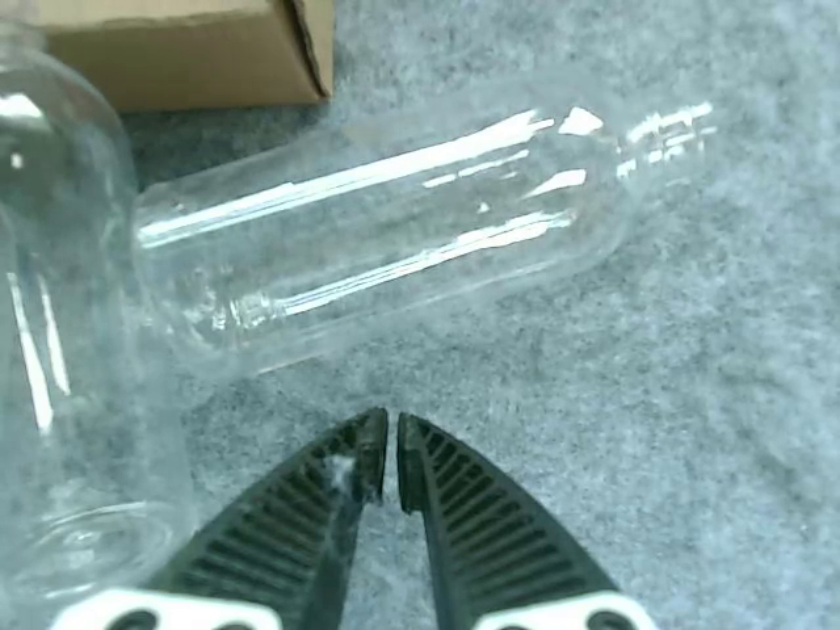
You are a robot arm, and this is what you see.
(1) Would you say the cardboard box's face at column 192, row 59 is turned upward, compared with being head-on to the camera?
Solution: no
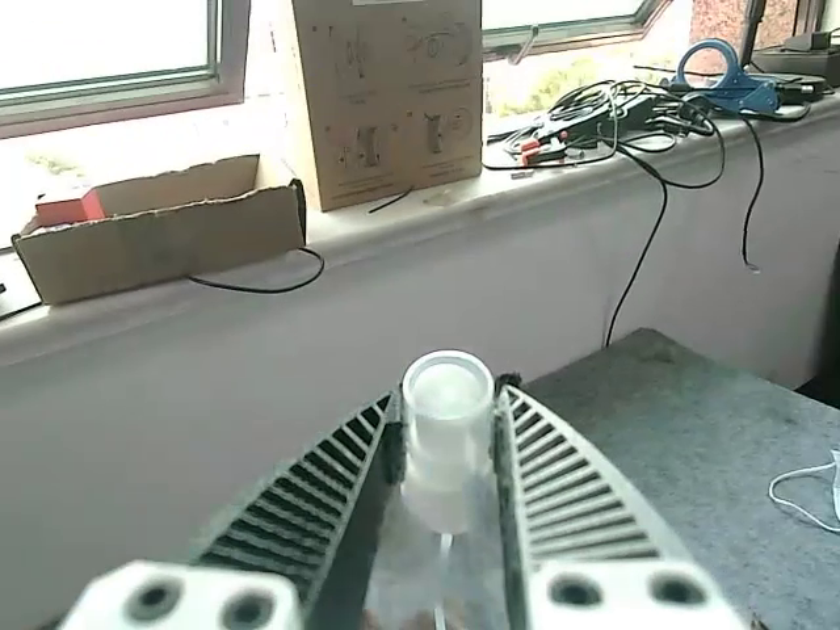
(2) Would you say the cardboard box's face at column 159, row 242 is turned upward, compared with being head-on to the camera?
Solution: no
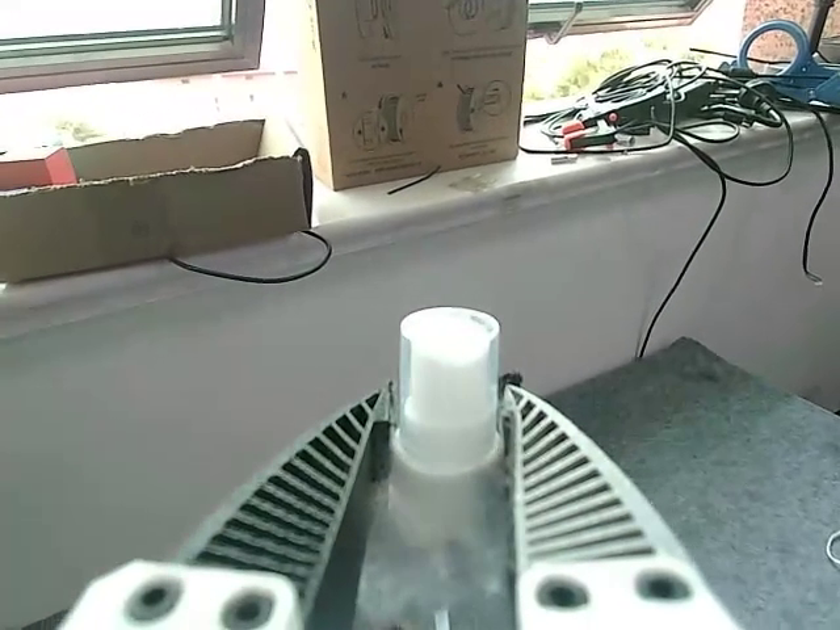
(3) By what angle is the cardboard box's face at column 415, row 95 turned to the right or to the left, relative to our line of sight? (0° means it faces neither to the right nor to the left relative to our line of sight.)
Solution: to the right by 27 degrees
